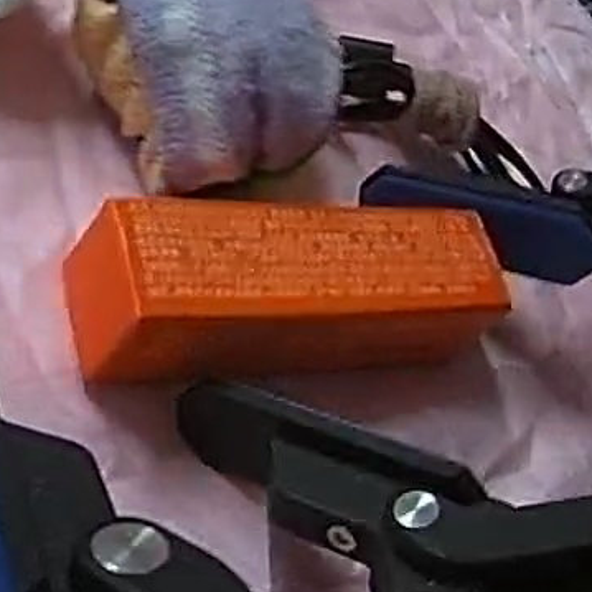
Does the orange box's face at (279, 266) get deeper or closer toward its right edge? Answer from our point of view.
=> Deeper.
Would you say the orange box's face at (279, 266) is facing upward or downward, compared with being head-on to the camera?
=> Up.
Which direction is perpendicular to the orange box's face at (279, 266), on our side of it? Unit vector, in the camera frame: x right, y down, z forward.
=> x=0.51, y=-0.50, z=-0.70
